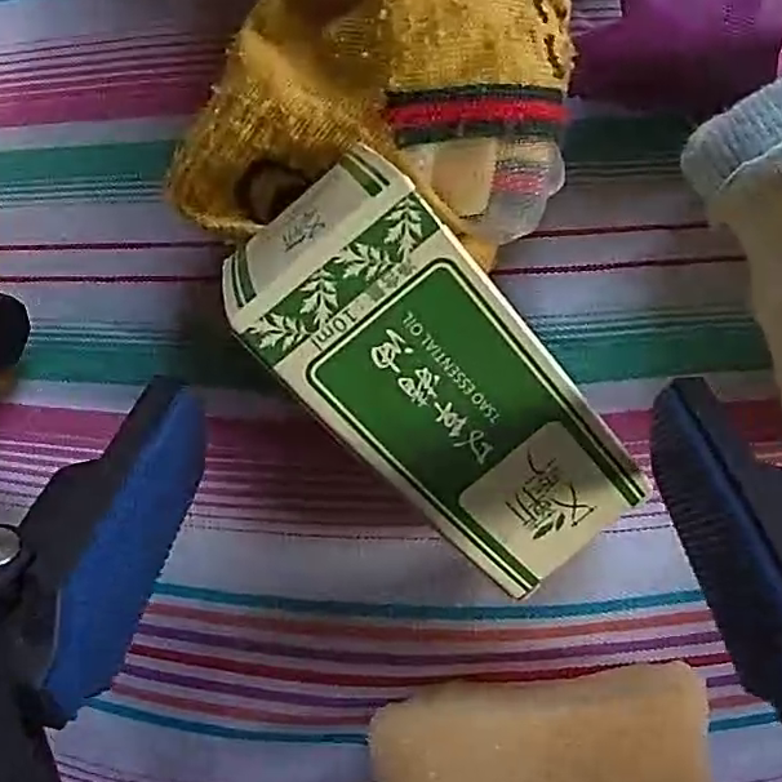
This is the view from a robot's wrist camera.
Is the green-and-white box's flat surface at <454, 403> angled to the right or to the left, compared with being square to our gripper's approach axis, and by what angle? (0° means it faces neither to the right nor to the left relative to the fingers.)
14° right
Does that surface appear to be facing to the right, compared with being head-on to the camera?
yep
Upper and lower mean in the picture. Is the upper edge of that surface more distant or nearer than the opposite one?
nearer
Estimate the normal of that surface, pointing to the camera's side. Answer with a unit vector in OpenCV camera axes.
(0.20, 0.41, -0.89)
